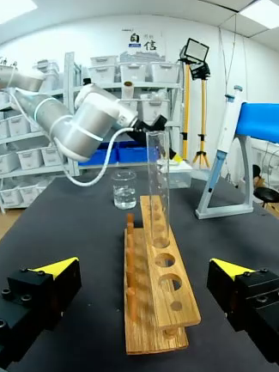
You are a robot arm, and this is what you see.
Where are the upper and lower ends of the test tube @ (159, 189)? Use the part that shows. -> (157, 131) and (160, 247)
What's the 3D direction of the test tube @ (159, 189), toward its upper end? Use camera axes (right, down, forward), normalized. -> (-0.06, -0.95, -0.30)
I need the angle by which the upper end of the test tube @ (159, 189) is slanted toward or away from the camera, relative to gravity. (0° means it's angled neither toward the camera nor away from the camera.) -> 3 deg away from the camera
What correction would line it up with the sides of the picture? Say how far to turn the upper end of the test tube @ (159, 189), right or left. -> Turn it 1 deg right
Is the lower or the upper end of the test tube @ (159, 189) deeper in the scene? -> The lower end
